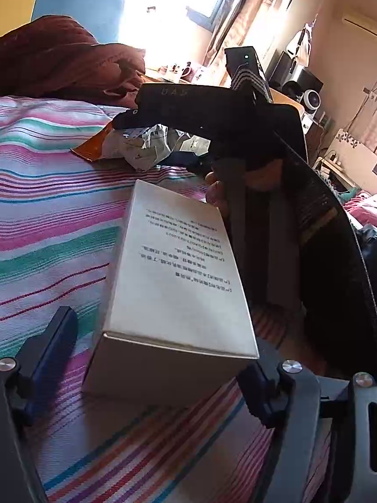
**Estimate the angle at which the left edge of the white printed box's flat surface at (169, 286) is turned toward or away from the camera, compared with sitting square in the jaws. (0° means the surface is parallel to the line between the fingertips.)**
17° toward the camera

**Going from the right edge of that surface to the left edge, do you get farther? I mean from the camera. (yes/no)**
No

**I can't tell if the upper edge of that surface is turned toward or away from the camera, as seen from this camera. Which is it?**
Away from the camera

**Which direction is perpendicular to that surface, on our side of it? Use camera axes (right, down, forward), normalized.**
(0.39, -0.71, -0.59)

